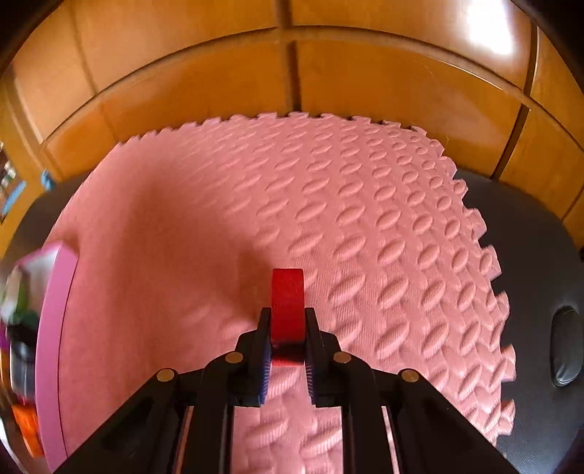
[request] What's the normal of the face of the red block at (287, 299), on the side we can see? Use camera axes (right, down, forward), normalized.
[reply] x=0.03, y=-0.64, z=-0.77
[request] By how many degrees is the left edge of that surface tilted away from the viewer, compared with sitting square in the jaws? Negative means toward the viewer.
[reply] -1
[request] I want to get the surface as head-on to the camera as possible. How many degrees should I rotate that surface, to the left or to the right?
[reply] Turn it 1 deg left.
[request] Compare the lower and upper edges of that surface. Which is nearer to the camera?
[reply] Lower.
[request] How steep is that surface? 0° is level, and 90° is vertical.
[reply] 6 deg.
